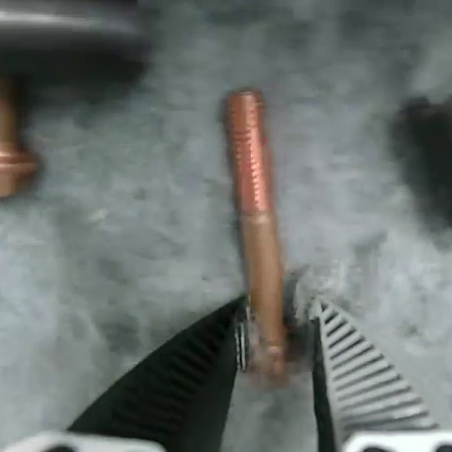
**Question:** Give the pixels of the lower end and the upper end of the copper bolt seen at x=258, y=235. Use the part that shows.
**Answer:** x=274, y=379 and x=242, y=90

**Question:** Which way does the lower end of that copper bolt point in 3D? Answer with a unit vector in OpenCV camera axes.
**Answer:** [0.13, 0.96, 0.25]

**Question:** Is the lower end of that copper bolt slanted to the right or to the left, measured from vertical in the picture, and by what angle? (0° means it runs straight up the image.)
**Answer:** Right by 6 degrees.

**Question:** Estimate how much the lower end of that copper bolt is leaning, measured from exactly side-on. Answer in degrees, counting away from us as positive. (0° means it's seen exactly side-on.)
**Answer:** 18

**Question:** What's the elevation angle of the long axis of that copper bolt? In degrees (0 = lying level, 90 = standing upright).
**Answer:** 5 degrees.

